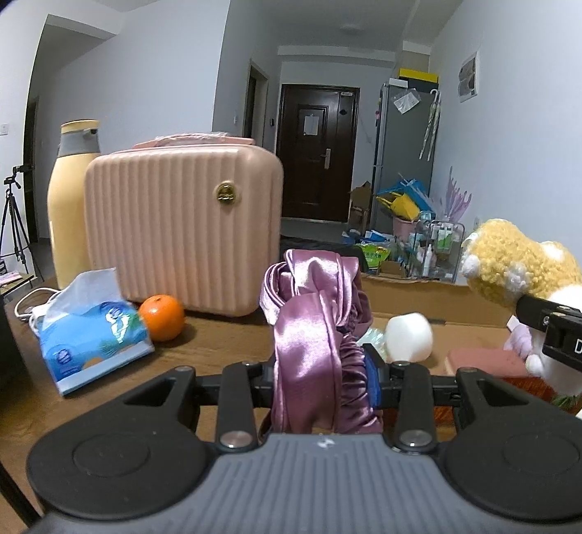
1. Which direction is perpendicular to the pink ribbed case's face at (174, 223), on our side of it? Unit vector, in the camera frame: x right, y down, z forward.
[-0.14, 0.33, -0.93]
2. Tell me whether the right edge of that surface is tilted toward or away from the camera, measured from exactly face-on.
Toward.
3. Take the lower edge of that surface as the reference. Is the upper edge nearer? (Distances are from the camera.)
Yep.
